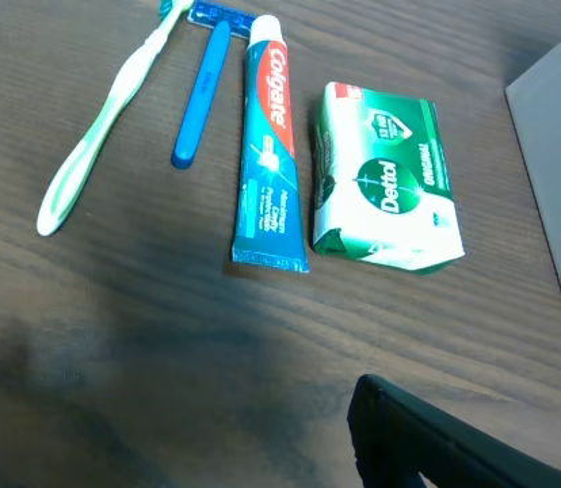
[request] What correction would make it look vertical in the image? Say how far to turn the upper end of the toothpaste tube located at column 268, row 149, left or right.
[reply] Turn it right by 2°
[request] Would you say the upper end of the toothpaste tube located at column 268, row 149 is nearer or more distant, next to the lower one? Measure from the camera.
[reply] More distant
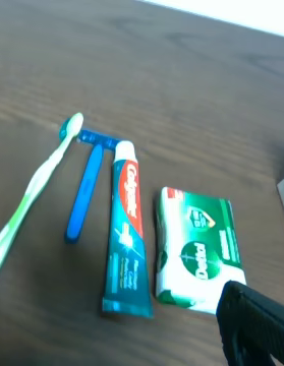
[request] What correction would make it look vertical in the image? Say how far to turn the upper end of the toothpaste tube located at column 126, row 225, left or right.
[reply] Turn it right by 1°
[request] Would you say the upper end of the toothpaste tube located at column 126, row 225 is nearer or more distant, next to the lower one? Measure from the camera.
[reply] More distant
